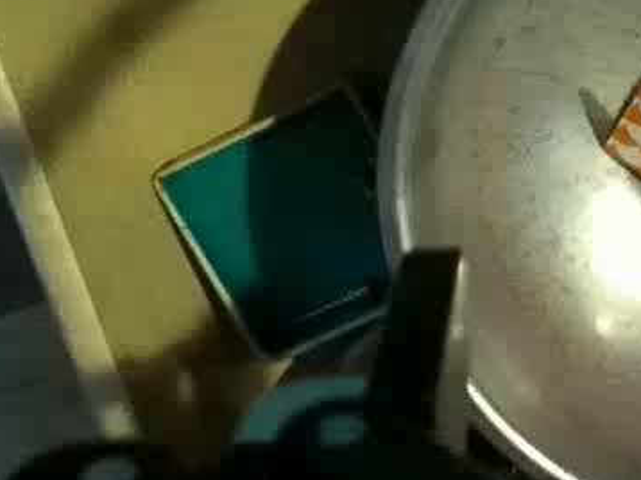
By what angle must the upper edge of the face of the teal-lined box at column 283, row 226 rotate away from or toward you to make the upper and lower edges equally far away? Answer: turn it 20 degrees away from me
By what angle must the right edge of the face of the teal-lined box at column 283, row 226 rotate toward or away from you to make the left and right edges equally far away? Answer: turn it 13 degrees away from me
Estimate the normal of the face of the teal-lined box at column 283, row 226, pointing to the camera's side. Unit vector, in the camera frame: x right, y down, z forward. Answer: [-0.18, 0.35, -0.92]
